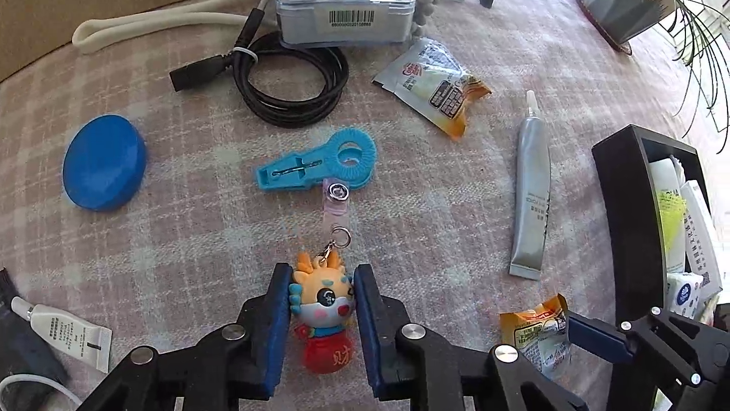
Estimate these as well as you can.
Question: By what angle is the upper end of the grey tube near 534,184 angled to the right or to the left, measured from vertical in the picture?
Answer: 2° to the right

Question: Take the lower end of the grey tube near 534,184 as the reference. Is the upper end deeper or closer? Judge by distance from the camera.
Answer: deeper

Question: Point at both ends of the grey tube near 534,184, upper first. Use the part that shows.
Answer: 531,90 and 524,278

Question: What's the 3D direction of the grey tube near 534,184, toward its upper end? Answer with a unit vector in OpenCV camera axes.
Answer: (0.23, -0.95, 0.23)

